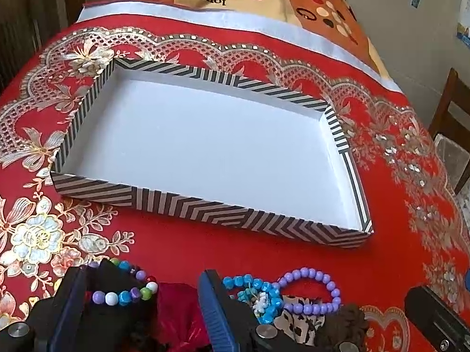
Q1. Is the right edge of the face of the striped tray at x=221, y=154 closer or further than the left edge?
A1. Further

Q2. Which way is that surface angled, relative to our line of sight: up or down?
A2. Up

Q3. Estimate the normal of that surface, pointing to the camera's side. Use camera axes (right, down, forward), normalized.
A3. [0.28, -0.62, -0.73]

